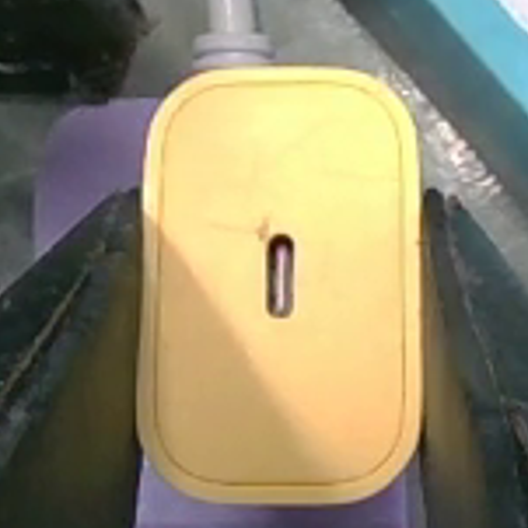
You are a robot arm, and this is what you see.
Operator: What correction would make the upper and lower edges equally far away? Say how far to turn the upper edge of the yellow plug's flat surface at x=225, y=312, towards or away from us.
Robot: turn it 8° towards us
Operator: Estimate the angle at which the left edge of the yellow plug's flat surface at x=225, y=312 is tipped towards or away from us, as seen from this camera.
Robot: 7° away
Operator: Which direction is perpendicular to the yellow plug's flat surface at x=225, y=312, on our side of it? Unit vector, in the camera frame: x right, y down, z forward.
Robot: x=-0.09, y=-0.17, z=-0.98
